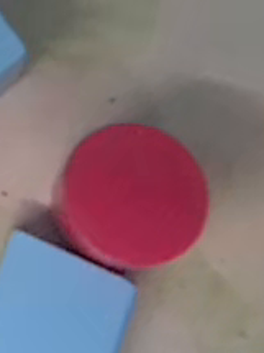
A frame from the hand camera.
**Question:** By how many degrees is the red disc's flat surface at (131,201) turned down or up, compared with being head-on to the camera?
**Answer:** Up by 6°.

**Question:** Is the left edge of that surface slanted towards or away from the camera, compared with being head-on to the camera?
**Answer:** Towards.

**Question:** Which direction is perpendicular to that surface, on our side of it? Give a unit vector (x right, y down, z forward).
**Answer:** [0.16, -0.12, -0.98]

